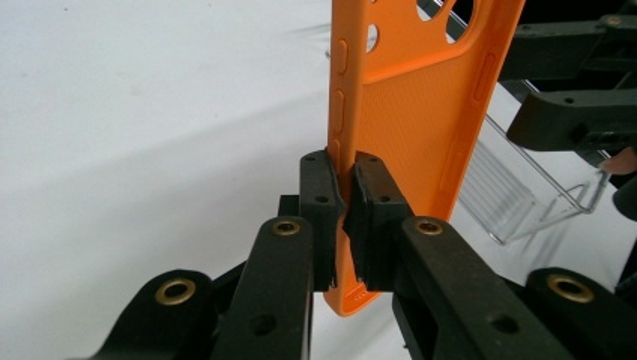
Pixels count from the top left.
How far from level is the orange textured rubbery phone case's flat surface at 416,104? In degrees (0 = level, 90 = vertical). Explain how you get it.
Normal (right, down, forward): (0.47, 0.55, -0.69)
Up: (0.35, -0.51, -0.78)
Result: 65°.
